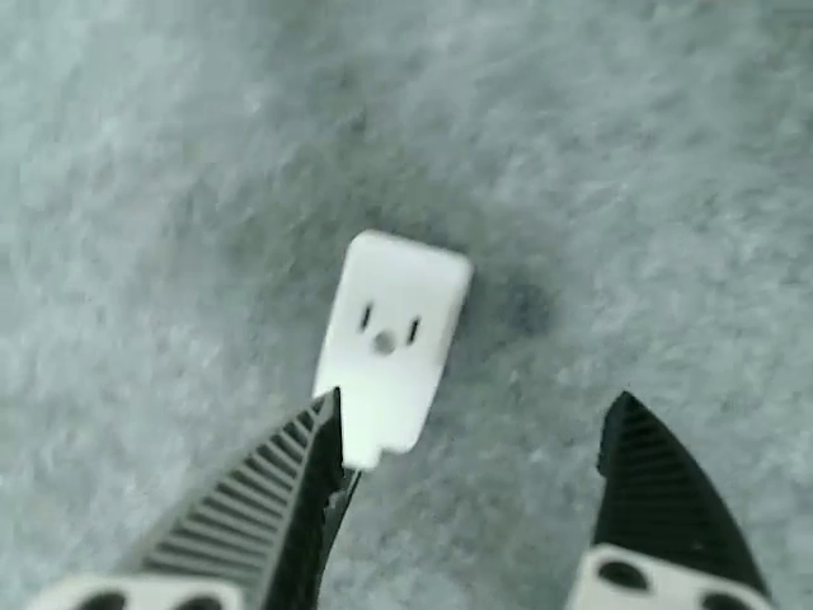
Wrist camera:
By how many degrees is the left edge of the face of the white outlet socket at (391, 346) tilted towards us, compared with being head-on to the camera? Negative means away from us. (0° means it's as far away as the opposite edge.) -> -11
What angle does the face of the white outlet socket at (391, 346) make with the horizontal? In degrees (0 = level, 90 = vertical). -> 2°
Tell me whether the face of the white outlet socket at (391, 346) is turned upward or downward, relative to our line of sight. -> down
